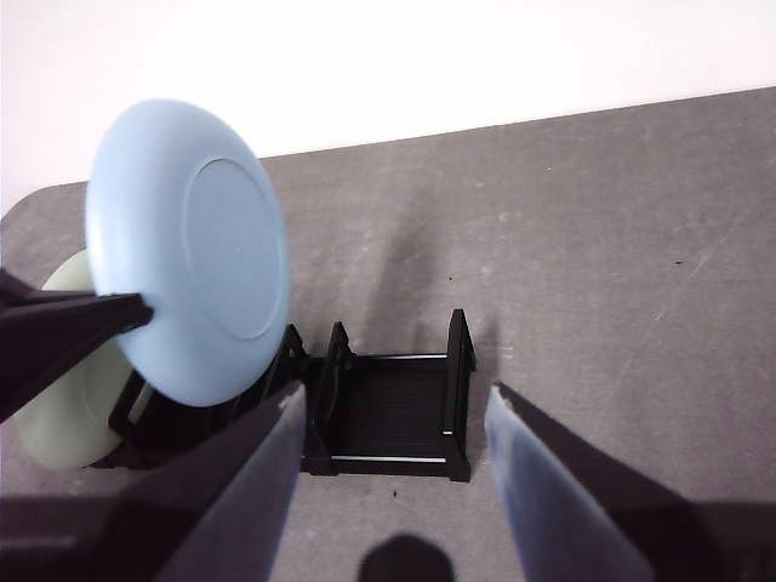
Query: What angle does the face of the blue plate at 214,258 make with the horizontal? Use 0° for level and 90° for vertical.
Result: 85 deg.
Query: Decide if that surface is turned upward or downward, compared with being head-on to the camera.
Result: Upward.
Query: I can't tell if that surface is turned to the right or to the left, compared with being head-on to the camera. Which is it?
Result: To the right.
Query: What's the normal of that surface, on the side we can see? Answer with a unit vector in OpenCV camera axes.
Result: [0.93, -0.13, -0.34]
